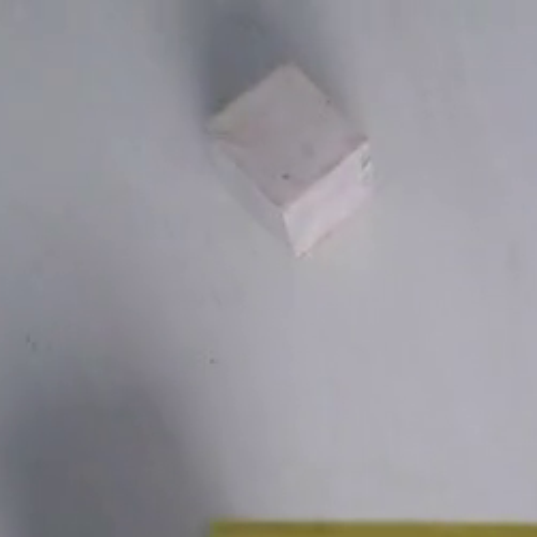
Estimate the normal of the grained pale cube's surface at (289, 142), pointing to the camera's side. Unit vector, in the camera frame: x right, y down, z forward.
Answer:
(-0.14, -0.40, -0.90)
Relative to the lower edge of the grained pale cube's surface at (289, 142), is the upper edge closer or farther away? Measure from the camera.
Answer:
Farther away
